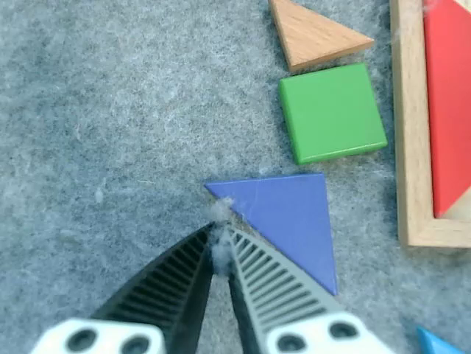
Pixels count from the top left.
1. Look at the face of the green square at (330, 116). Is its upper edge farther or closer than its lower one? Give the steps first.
Normal (right, down, forward): [-0.04, -0.13, -0.99]
Result: Farther.
